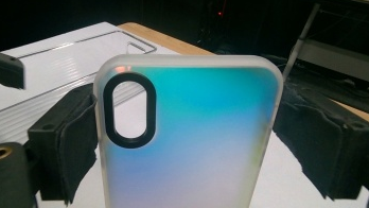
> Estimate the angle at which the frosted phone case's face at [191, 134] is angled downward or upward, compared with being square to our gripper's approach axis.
4 deg downward
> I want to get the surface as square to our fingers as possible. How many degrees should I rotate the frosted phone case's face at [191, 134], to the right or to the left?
turn it 3 deg to the left
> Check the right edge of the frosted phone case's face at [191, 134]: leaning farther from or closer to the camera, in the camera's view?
farther from the camera
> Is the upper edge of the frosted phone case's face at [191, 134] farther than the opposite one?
nope
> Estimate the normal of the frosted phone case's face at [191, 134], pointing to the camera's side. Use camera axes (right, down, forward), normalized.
(0.13, 0.46, -0.88)
